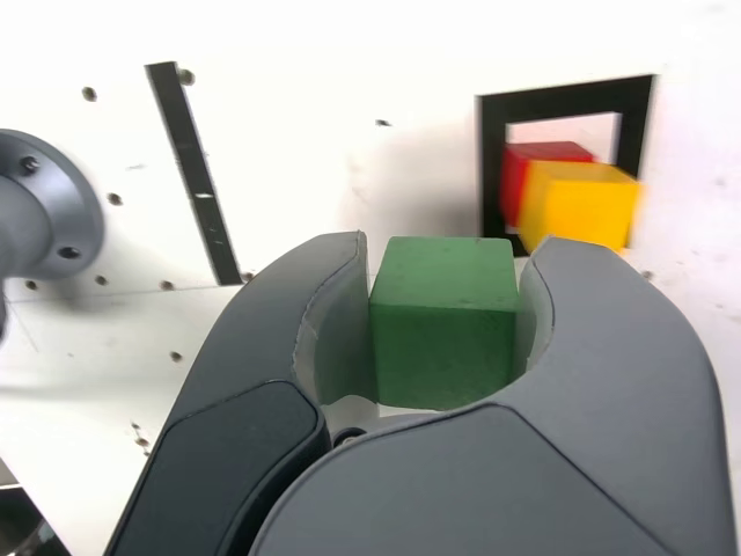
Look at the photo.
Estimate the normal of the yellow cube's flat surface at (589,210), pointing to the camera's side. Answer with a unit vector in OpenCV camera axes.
[-0.10, 0.40, -0.91]
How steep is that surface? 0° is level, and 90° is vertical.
5°
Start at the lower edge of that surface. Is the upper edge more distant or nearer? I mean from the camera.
nearer
